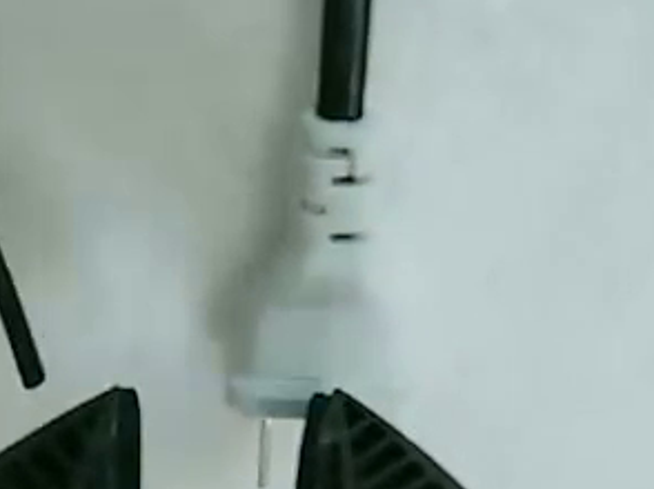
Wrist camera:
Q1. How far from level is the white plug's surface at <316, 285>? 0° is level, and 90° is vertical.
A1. 2 degrees.

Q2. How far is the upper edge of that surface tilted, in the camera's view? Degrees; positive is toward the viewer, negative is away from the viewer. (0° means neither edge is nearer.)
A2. 32

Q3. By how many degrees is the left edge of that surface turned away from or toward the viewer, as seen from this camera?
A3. 3 degrees toward.

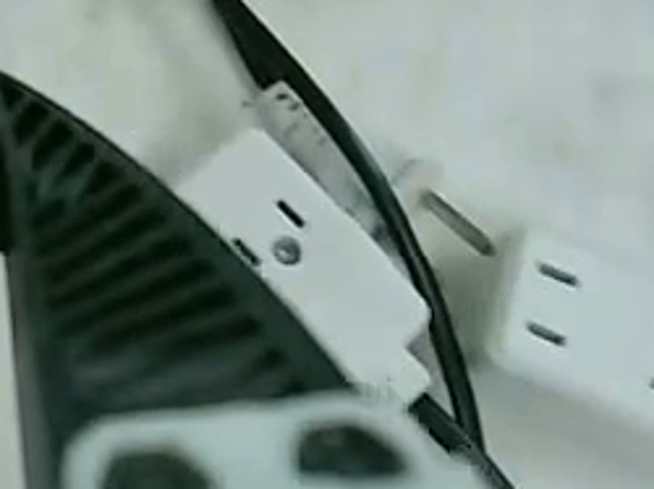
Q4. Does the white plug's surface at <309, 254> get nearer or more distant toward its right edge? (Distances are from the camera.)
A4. More distant.

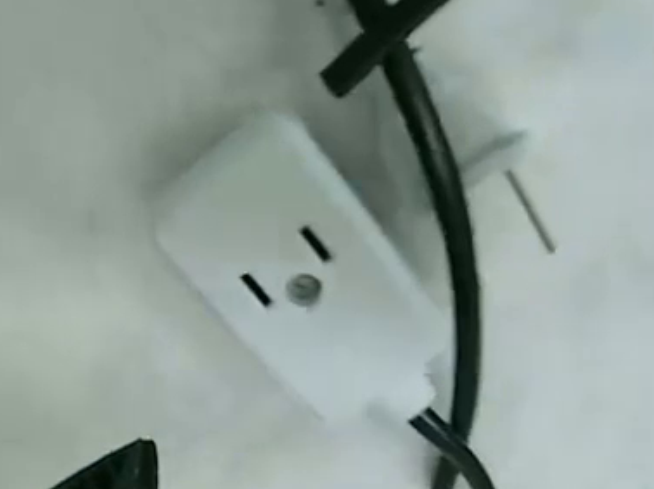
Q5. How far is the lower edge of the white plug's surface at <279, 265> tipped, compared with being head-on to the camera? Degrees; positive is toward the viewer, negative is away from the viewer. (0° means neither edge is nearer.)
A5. -17

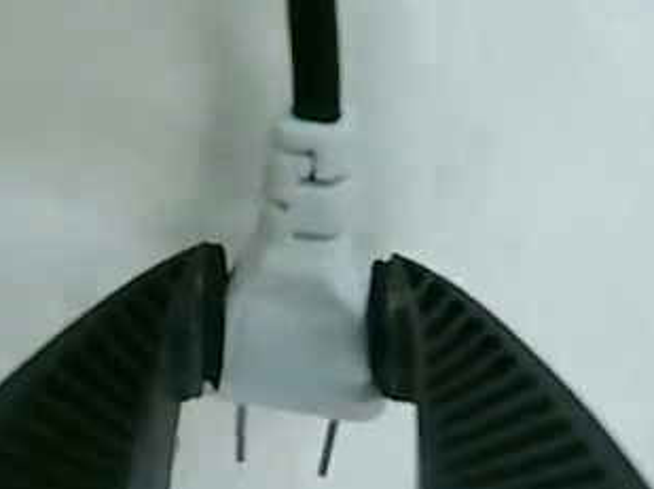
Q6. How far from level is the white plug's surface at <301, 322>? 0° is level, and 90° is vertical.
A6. 9 degrees.

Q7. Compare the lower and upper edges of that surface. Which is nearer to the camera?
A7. Upper.

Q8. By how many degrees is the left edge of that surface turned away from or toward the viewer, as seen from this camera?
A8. 8 degrees away.

